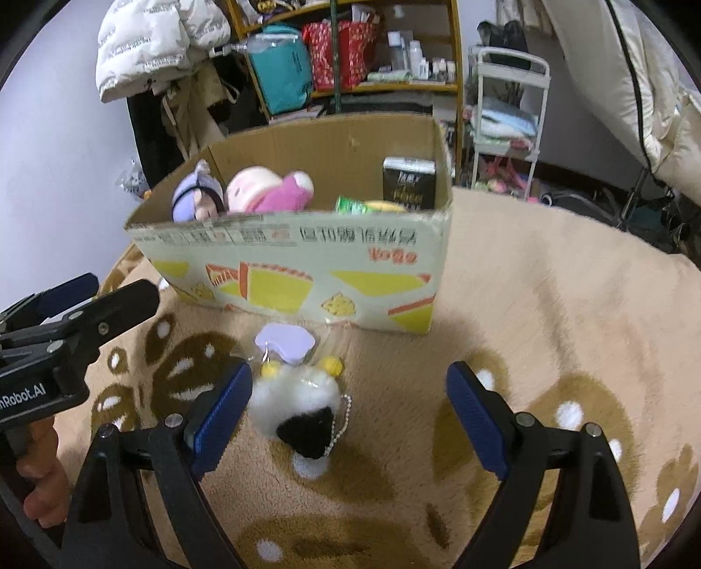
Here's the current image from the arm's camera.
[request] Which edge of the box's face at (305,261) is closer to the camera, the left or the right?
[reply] Right
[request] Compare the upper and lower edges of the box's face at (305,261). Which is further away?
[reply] Lower
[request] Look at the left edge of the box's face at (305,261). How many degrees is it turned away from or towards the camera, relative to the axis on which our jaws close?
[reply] Away by 12°
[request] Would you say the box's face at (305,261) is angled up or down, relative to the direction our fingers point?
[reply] Down
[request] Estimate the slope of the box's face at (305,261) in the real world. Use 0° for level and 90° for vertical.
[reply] 89°
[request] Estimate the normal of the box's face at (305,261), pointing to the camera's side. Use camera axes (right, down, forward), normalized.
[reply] (-0.20, 0.80, -0.56)
